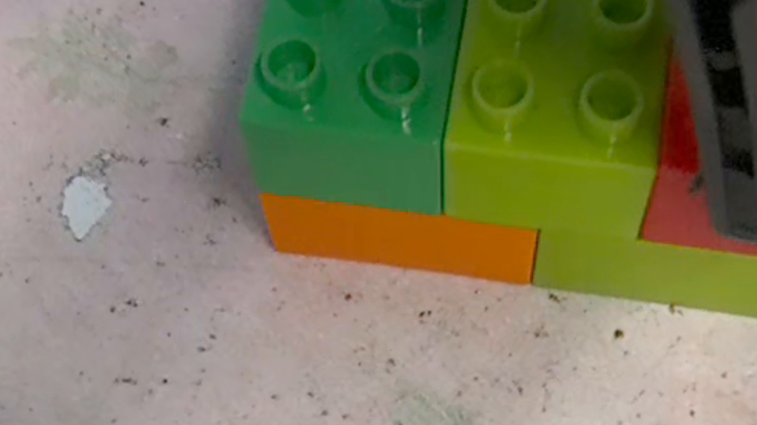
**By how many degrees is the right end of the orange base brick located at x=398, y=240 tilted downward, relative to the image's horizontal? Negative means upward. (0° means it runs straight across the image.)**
8

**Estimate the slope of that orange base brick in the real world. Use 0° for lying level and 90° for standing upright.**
1 deg

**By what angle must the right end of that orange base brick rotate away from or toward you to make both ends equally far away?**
turn it away from me by 7 deg

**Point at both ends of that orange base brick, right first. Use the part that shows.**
x=536, y=258 and x=259, y=221

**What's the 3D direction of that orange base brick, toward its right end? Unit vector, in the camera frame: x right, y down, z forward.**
[0.98, 0.12, -0.14]

